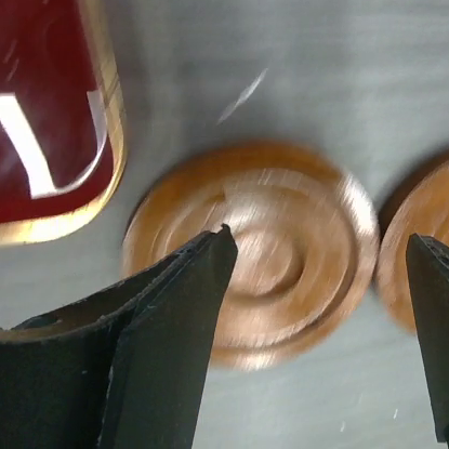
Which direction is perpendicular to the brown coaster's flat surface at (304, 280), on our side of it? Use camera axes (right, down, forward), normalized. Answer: (0.05, 0.39, -0.92)
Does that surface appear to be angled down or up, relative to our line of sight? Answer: down
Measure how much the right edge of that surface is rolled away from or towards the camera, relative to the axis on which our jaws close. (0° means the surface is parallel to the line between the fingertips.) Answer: away by 15°
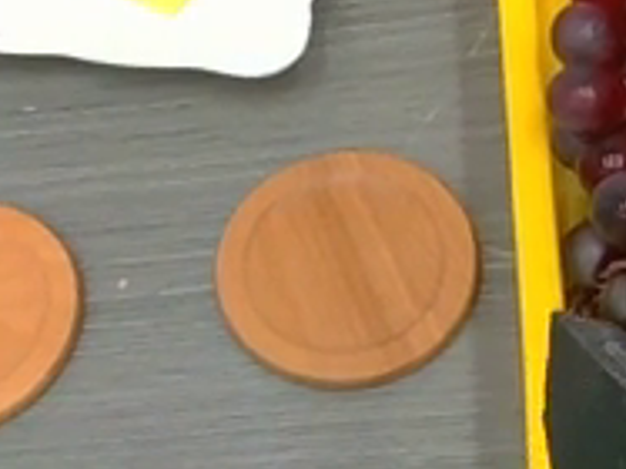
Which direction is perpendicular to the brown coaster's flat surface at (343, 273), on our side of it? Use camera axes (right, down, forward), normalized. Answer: (-0.12, -0.50, -0.86)
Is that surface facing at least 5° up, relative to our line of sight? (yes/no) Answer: yes
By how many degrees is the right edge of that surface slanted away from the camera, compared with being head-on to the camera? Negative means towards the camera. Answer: -6
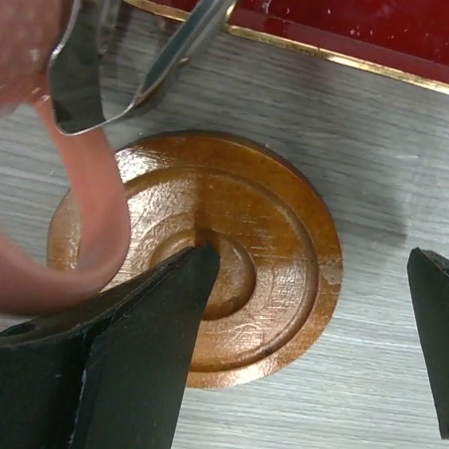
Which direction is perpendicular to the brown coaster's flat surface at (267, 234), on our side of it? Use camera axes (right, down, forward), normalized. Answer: (-0.17, 0.36, -0.92)
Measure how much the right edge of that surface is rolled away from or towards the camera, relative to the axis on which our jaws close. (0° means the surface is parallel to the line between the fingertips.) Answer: away by 2°
